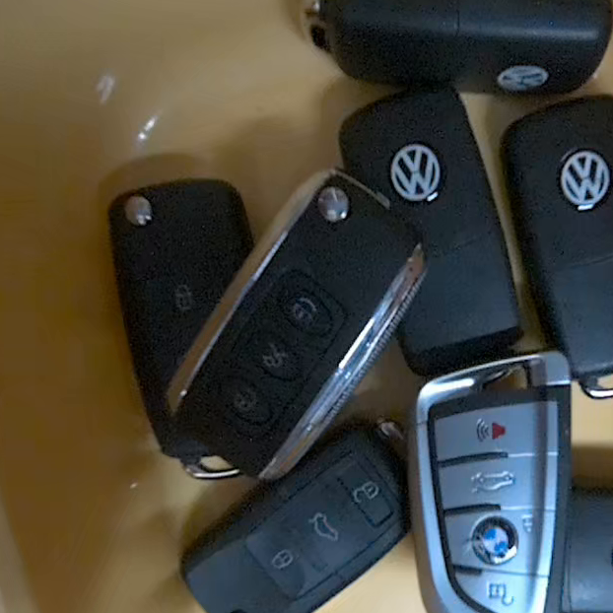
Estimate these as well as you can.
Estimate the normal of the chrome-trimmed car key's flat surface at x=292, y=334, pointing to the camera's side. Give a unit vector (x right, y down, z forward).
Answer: [-0.22, -0.05, -0.98]
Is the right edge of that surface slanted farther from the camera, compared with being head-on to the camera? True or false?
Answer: false
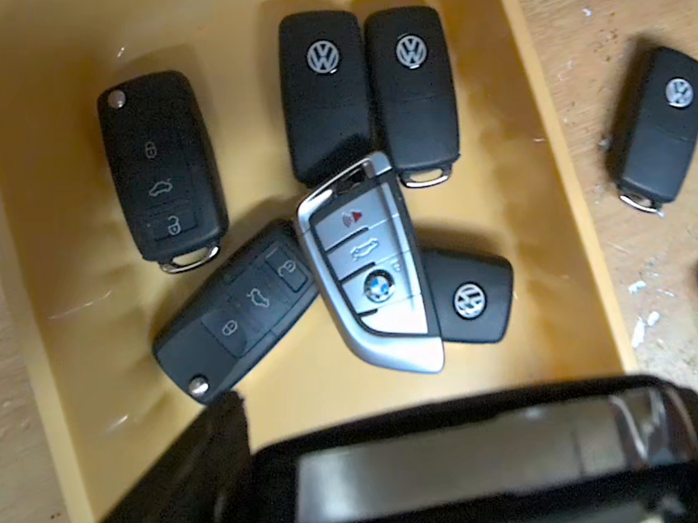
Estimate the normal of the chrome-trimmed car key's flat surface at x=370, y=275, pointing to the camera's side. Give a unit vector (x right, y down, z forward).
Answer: [-0.04, 0.17, -0.99]
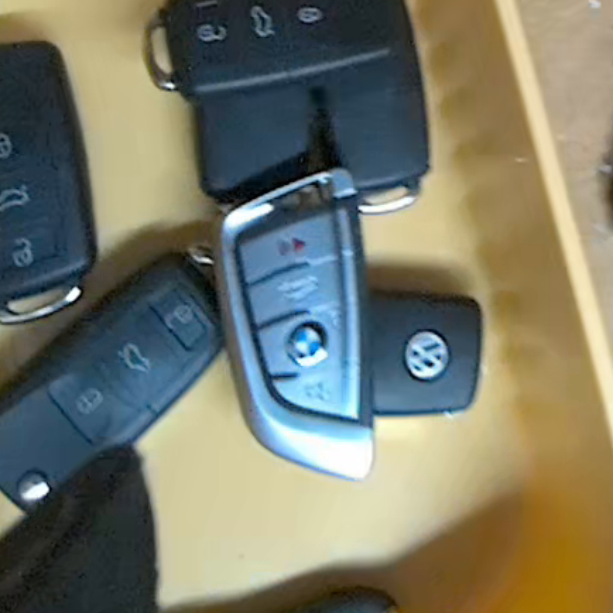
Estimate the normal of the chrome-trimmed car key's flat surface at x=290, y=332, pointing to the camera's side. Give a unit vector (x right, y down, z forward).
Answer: [0.06, 0.05, -1.00]
